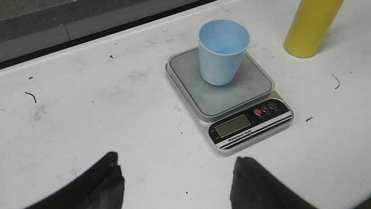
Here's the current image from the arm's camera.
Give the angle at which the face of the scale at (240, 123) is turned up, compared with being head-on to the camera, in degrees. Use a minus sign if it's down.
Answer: 28
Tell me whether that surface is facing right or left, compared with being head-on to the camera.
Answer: right
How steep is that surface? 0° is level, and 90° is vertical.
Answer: 7°
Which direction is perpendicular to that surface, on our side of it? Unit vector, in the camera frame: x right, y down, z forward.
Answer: (0.09, -0.51, -0.86)
